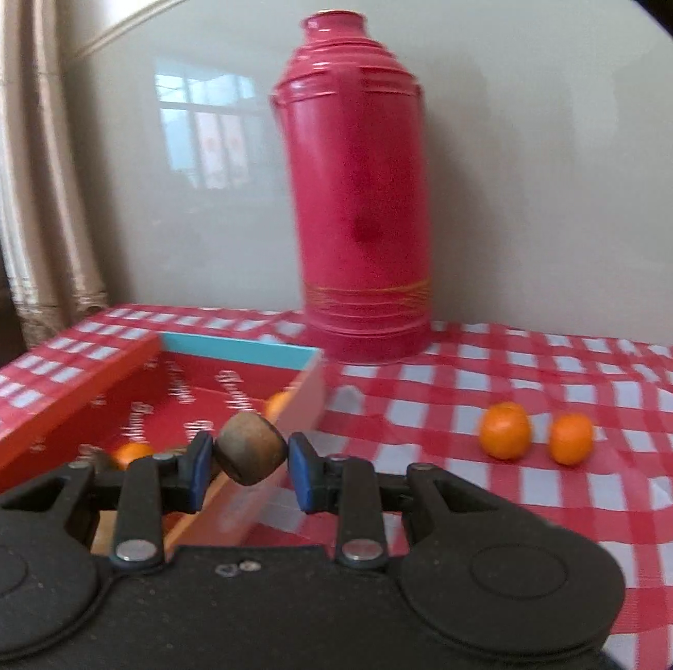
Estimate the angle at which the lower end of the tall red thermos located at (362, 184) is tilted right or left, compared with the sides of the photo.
7 degrees right
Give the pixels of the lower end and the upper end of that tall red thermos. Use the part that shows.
(373, 364) and (331, 10)
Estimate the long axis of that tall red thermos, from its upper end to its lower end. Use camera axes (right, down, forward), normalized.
(0.06, 0.91, 0.42)
